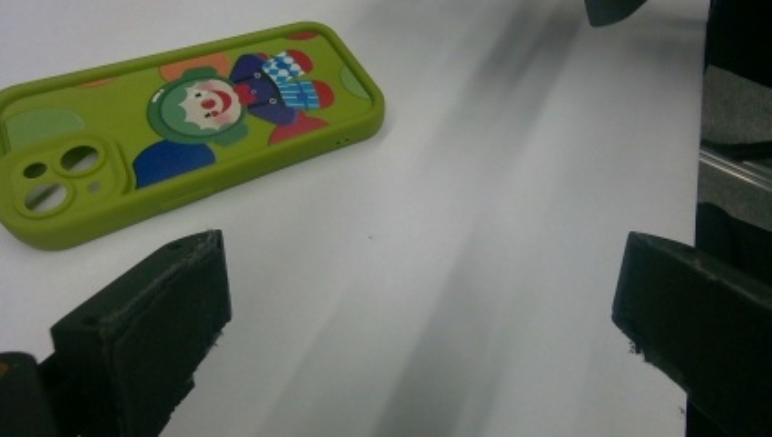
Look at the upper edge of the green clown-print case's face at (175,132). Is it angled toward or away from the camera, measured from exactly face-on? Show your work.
Normal (right, down, forward): [0.13, -0.51, -0.85]
Result: Away
